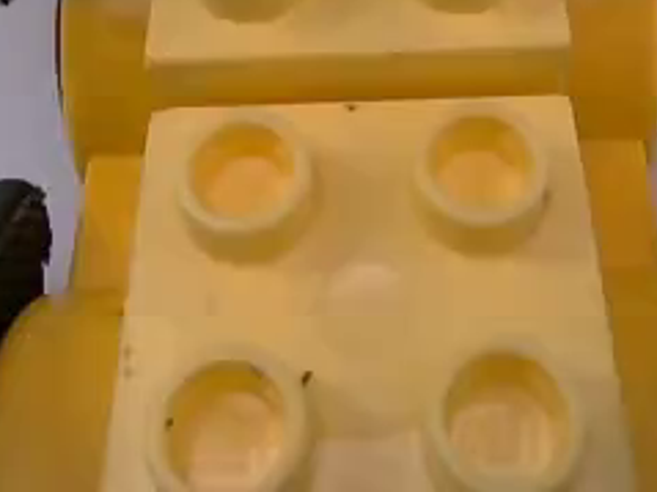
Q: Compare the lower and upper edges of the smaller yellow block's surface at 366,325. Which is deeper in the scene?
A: upper
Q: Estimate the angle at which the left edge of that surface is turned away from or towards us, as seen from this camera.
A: 3° away
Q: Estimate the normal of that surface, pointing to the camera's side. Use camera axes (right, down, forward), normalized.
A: x=-0.08, y=-0.48, z=-0.87
